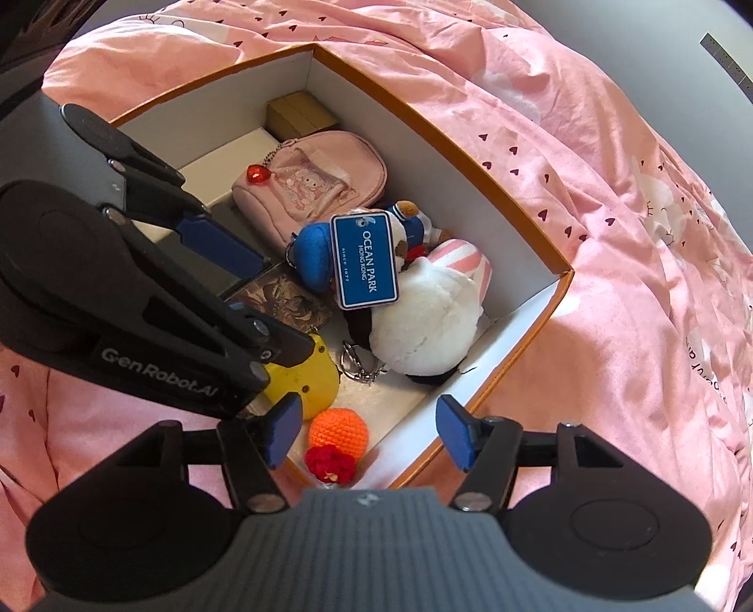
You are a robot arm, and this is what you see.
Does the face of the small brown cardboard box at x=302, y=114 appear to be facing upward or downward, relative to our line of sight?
Upward
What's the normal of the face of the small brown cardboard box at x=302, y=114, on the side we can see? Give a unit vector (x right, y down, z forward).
[0.26, -0.33, -0.91]
